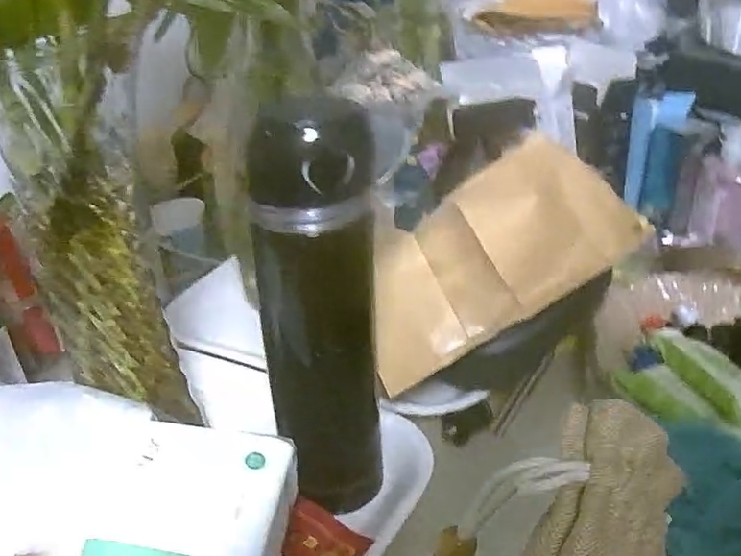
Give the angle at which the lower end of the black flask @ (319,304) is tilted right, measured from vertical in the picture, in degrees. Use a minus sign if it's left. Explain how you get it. Ends: lower (340,513); upper (312,96)
Result: 4
